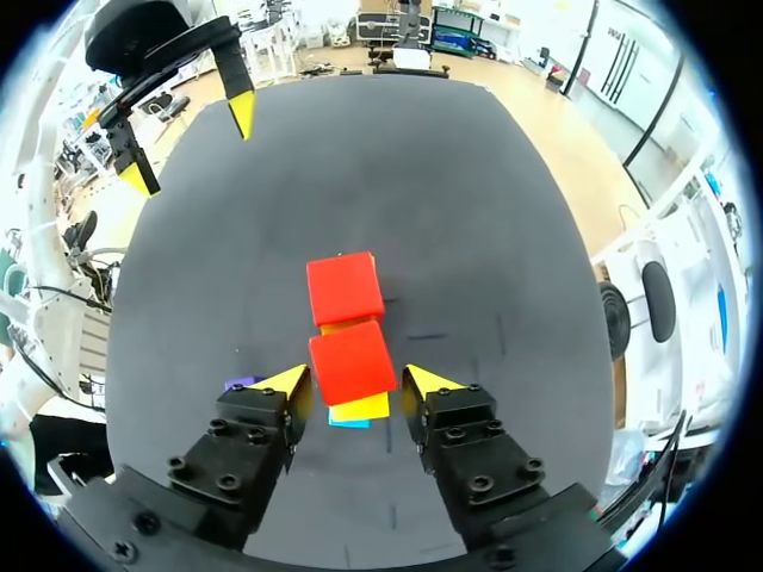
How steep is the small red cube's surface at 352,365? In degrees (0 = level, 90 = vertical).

2°

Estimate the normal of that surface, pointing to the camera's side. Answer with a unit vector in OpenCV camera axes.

(0.03, -0.32, -0.95)

